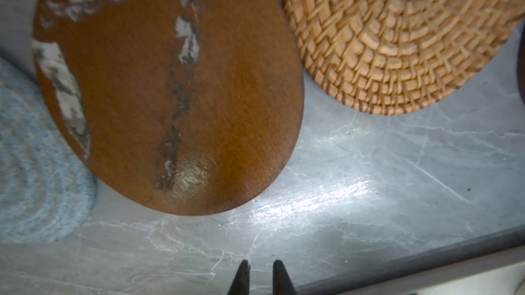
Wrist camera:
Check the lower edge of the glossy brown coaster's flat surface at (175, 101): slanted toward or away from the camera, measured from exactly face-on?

away

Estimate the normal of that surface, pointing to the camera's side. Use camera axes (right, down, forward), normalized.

x=0.07, y=0.34, z=-0.94

